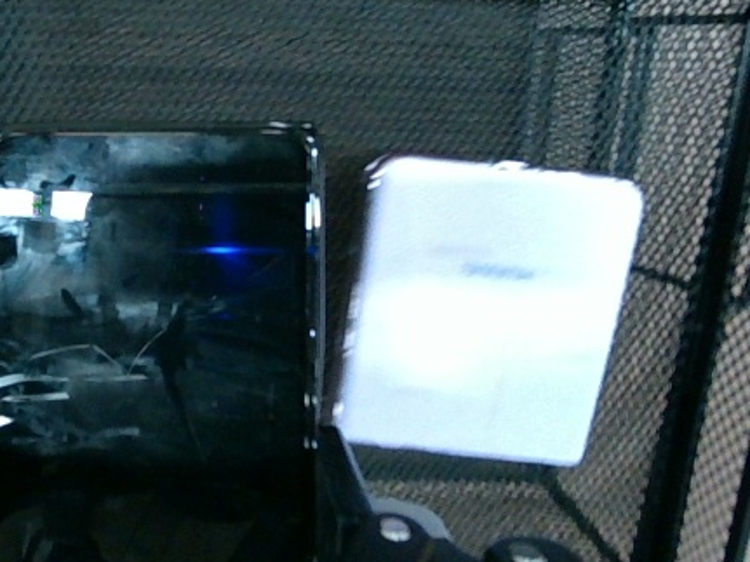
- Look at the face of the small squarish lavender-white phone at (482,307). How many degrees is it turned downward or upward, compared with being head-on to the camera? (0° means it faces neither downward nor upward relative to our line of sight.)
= 18 degrees downward
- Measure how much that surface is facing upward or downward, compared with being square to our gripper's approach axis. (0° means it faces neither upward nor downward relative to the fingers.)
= 2 degrees downward
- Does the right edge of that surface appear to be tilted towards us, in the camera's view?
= no
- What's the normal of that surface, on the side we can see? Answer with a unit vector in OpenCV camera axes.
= [0.24, 0.26, -0.94]
